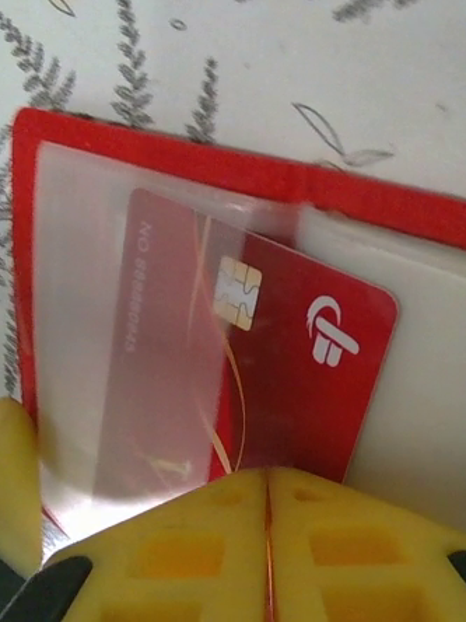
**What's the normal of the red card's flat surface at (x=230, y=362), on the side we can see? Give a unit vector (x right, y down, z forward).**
[-0.57, 0.23, -0.79]

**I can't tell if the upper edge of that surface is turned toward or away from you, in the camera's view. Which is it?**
Toward

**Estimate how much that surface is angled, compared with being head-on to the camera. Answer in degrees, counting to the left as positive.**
37

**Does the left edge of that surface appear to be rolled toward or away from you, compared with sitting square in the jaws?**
Away

